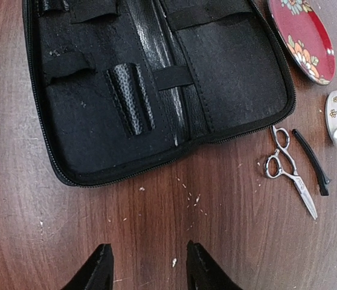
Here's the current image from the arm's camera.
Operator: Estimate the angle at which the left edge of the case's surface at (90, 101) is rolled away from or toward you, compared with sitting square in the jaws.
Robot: Toward by 15°
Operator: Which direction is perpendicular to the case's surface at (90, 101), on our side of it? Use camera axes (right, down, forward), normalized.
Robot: x=0.34, y=-0.02, z=-0.94
